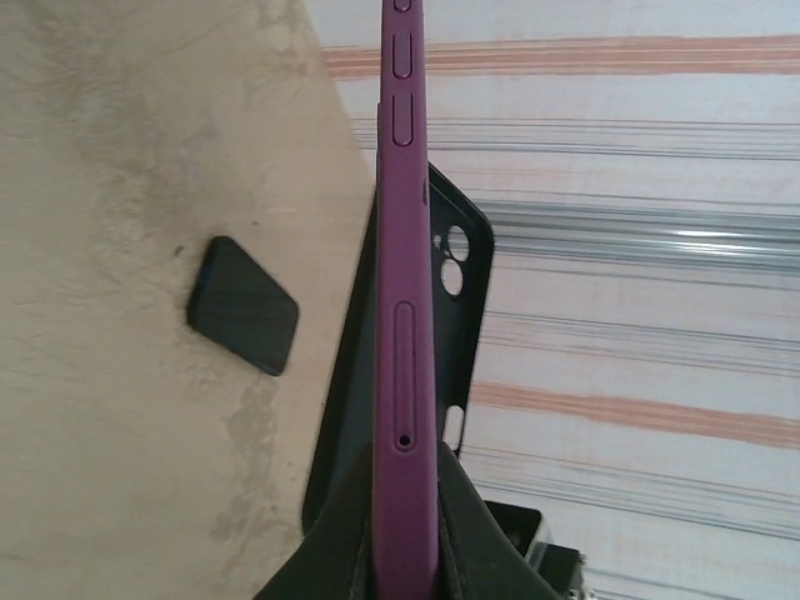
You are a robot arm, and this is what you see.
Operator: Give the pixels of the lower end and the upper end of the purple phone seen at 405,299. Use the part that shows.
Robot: 407,599 and 402,0
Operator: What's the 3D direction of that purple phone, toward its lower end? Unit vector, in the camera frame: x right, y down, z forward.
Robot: x=0.00, y=0.94, z=-0.35
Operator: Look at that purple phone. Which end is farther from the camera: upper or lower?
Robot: the upper end
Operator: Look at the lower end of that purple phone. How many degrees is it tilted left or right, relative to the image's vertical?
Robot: right by 1 degree
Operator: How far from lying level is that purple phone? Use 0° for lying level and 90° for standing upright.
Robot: 10 degrees
